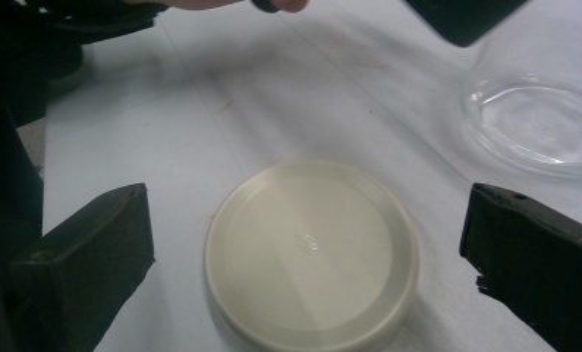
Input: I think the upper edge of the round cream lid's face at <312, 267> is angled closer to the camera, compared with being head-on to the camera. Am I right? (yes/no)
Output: No
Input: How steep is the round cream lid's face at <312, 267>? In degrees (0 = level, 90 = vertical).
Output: 1 degree
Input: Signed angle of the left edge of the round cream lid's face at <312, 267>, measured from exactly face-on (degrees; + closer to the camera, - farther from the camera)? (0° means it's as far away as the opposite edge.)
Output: -2
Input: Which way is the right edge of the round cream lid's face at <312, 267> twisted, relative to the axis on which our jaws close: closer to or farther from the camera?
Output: Closer
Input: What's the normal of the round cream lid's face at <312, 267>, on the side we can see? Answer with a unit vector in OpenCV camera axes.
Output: x=-0.10, y=-0.62, z=-0.78
